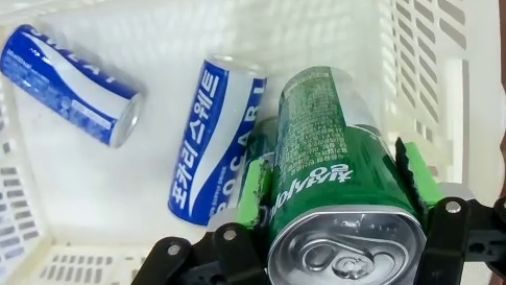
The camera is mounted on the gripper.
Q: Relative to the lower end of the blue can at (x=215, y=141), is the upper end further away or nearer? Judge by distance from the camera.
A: nearer
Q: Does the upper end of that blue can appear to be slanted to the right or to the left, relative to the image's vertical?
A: to the right
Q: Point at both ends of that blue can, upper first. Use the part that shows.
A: (x=238, y=59) and (x=194, y=223)
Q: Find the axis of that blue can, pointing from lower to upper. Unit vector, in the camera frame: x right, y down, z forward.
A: [0.28, -0.91, -0.32]
